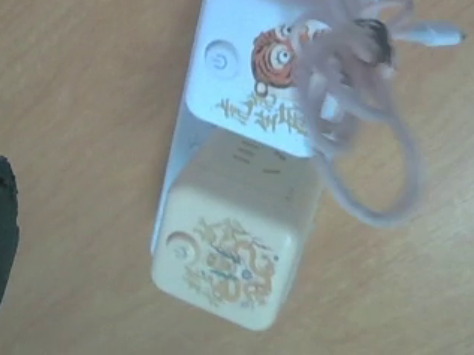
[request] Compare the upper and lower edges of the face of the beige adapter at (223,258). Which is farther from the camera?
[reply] Lower.
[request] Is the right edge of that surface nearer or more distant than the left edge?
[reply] Nearer.
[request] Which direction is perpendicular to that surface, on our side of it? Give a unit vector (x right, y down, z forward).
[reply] [-0.32, 0.50, -0.80]
